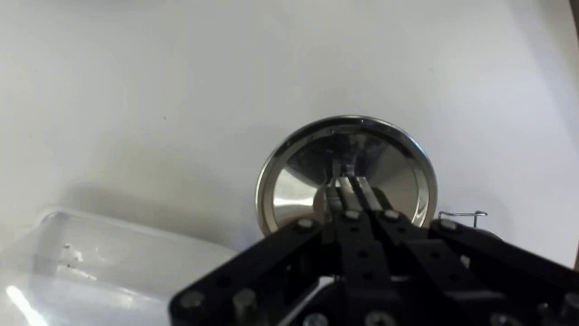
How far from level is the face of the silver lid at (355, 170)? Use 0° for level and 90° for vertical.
8 deg

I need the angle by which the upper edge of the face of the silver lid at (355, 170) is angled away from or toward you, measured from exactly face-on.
10 deg toward

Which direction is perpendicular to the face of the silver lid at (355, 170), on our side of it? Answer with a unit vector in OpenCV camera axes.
[-0.06, 0.16, -0.99]

